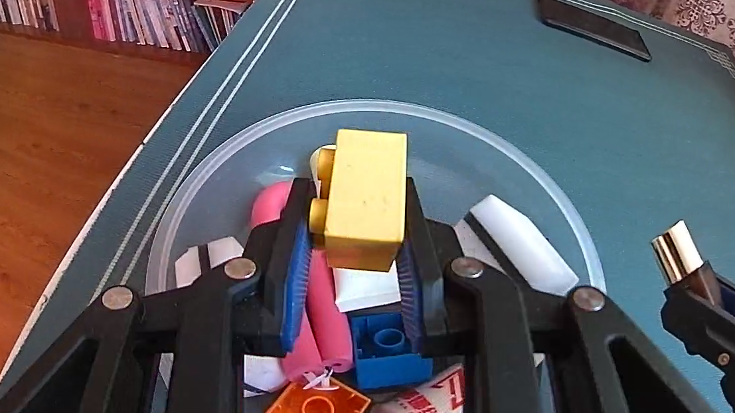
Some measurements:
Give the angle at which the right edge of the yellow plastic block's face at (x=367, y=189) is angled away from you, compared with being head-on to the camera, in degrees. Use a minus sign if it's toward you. 5
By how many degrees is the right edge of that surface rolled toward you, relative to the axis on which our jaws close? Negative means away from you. -1
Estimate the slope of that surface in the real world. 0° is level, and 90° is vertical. 10 degrees.
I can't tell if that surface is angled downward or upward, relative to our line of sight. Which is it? Upward.
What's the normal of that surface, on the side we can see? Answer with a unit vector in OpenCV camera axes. x=0.07, y=-0.40, z=-0.91
